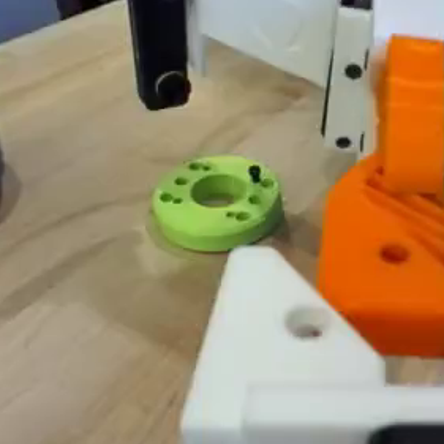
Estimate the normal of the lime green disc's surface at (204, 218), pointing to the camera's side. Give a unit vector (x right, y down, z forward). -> (-0.10, -0.73, -0.67)
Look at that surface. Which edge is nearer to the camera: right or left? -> The right edge.
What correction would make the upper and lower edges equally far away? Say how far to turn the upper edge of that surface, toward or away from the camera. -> Turn it 48° toward the camera.
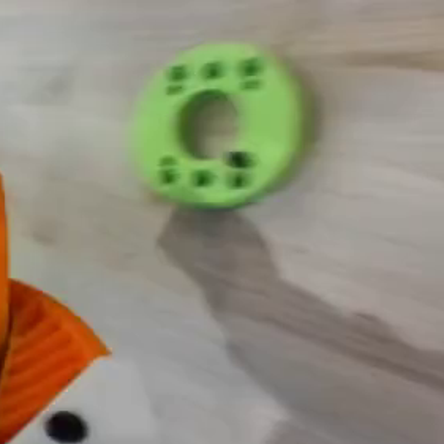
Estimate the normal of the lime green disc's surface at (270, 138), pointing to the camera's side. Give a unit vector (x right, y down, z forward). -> (-0.32, -0.09, -0.94)
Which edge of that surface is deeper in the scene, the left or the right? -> The left edge.
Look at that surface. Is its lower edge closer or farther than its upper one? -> Closer.
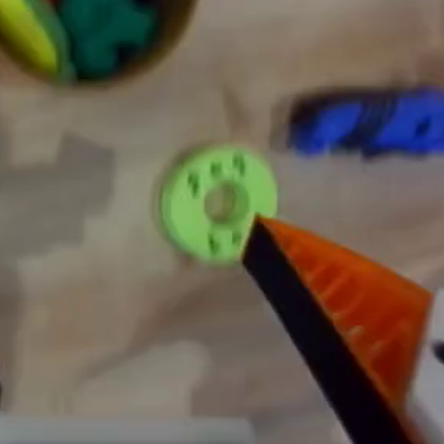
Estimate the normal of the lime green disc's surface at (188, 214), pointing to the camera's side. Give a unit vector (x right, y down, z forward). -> (0.52, 0.16, -0.84)
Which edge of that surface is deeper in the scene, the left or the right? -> The right edge.
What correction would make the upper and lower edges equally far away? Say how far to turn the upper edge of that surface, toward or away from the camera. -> Turn it 9° away from the camera.
